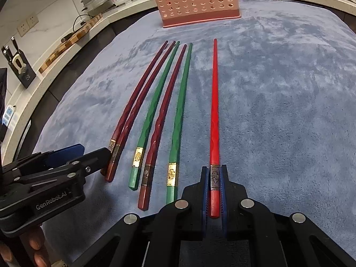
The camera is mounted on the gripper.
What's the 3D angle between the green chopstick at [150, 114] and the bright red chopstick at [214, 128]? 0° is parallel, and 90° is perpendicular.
2°.
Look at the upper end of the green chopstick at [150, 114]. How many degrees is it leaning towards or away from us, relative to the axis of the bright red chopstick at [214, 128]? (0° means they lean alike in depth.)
2° towards us.
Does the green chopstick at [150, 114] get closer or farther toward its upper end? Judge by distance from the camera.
Farther.
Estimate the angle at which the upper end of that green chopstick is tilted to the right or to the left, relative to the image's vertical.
17° to the right.
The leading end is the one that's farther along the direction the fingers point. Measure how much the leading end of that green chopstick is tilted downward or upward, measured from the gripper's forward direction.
42° upward.
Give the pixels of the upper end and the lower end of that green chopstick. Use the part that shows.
[179, 41] and [132, 189]
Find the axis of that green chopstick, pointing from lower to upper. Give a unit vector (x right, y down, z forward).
(0.15, -0.85, 0.51)
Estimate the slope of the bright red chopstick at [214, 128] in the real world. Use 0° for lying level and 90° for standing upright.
2°.
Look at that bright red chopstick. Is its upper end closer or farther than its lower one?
Farther.
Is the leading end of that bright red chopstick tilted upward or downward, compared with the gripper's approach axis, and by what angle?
41° upward.
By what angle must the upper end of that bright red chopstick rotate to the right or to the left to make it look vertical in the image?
0°.
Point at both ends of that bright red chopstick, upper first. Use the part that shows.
[215, 38] and [214, 218]
